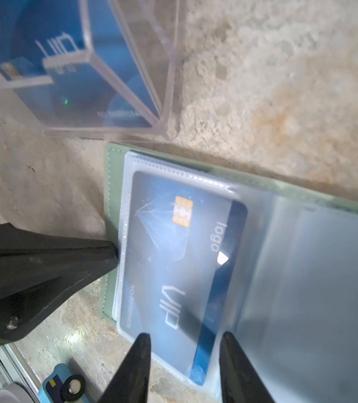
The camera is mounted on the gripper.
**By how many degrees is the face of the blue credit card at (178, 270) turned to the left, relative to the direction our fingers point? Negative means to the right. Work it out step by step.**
Normal (right, down, forward): [-0.52, 0.13, -0.85]
Fingers: [0.00, -0.39, 0.92]
Result: 32

